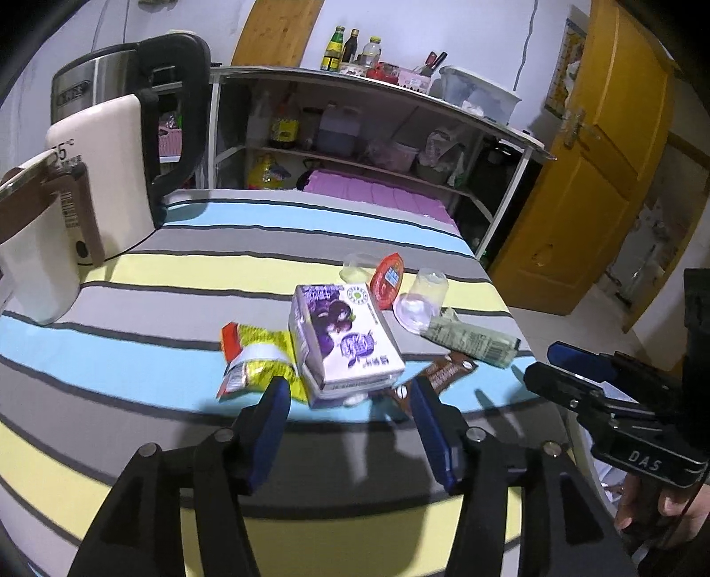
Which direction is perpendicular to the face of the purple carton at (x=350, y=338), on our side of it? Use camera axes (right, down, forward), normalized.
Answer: [0.26, -0.73, -0.63]
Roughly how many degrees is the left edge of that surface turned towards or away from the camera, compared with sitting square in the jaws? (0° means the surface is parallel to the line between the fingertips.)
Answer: Towards the camera by 14°
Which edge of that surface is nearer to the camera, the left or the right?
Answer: The left edge
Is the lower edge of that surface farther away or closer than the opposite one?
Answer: Closer
